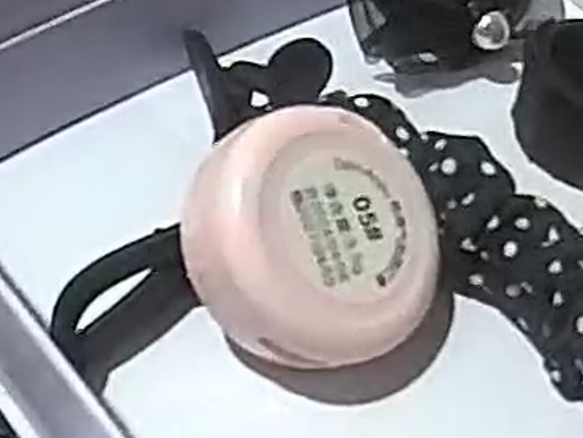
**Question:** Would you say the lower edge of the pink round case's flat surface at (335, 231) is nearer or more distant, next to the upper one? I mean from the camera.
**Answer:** Nearer.

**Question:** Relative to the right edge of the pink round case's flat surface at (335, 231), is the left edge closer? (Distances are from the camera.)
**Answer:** Yes.

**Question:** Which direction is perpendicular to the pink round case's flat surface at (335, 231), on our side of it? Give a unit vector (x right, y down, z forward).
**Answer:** [0.48, -0.22, -0.85]

